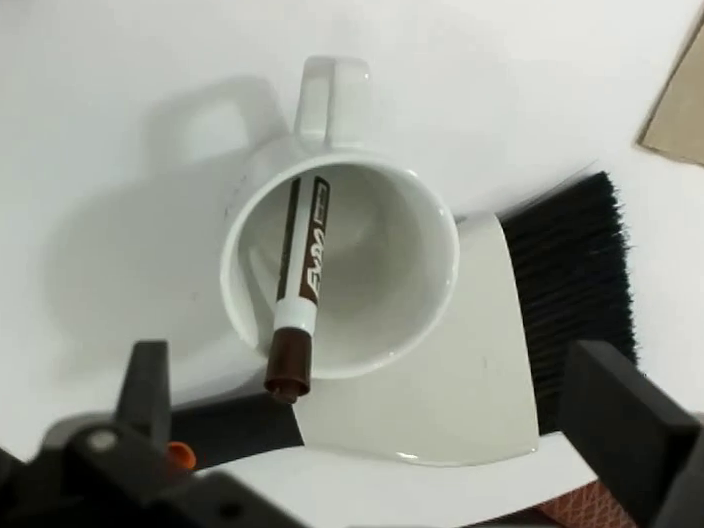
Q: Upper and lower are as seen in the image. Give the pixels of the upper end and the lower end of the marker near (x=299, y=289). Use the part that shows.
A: (x=312, y=176) and (x=285, y=402)
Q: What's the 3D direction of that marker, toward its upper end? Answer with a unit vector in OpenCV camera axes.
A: (0.06, -0.83, 0.56)
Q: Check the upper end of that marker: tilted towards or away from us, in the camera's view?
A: away from us
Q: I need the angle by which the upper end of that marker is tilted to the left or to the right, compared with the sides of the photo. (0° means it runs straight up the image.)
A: to the right by 7°
